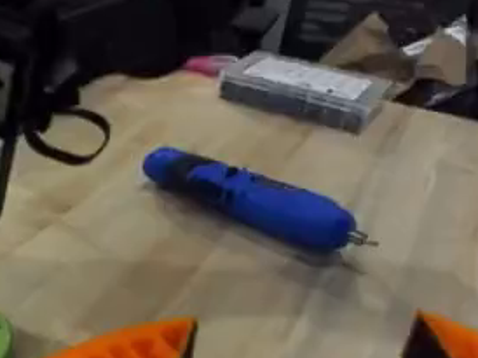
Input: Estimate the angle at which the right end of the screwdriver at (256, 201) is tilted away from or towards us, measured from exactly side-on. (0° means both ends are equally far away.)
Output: Towards by 22°
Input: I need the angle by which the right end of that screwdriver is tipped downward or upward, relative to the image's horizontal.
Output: Down by 22°
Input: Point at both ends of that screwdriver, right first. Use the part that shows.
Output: (373, 248) and (145, 157)
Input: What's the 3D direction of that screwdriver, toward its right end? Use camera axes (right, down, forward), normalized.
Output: x=0.85, y=0.34, z=-0.40
